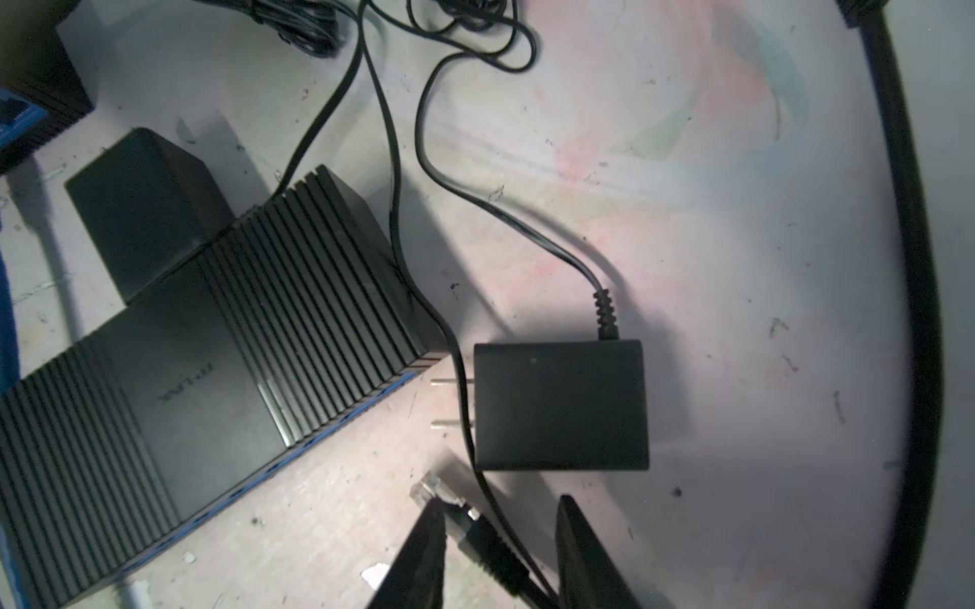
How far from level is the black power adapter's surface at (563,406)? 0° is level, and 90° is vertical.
1°
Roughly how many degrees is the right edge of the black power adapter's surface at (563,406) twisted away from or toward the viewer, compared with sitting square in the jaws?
5° toward
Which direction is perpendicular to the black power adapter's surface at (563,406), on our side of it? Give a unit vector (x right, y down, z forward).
[-0.11, -0.14, -0.98]
